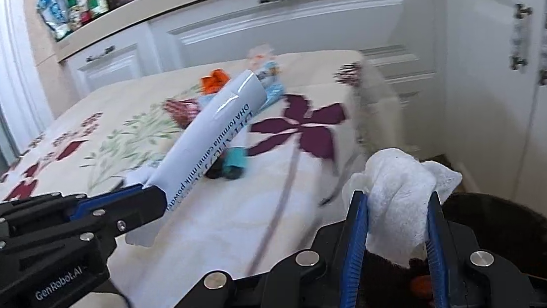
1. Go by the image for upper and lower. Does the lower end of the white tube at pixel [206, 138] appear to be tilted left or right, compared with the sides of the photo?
left
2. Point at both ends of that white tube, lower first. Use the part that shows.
[159, 202] and [258, 78]
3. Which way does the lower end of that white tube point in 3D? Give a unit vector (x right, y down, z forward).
(-0.60, 0.77, -0.20)
